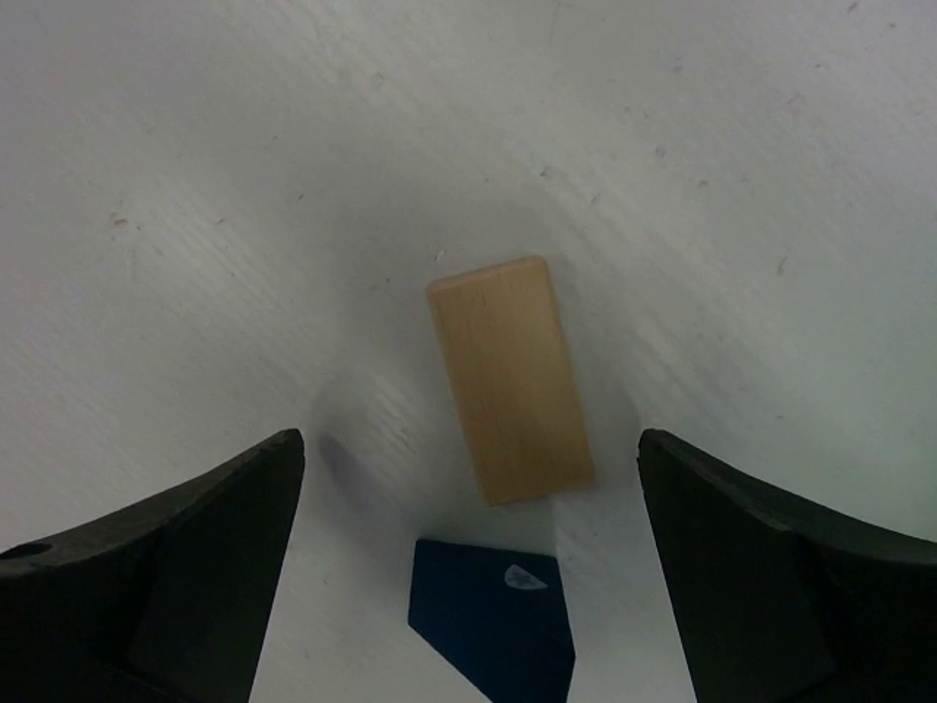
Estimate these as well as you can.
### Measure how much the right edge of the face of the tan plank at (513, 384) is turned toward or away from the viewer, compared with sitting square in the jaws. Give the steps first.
Normal (right, down, forward): [-0.06, 0.19, -0.98]
Line between the fingertips: [1.00, 0.00, -0.02]
Result: 2° toward the viewer.

